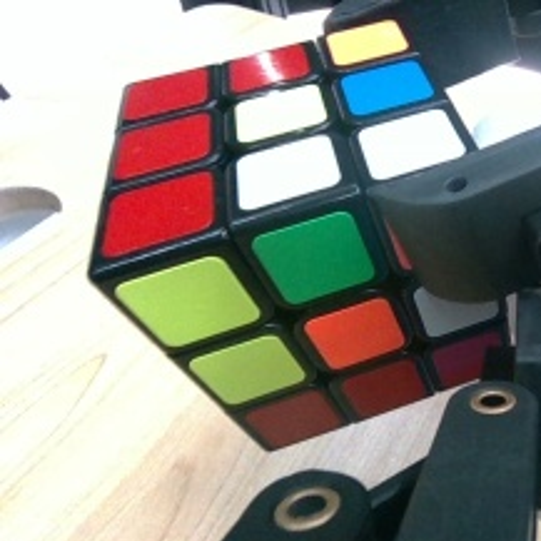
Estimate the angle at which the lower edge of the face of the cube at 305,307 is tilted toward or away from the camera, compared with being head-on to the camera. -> Away by 44°.
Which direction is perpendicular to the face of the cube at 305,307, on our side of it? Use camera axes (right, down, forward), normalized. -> x=0.05, y=0.64, z=-0.77
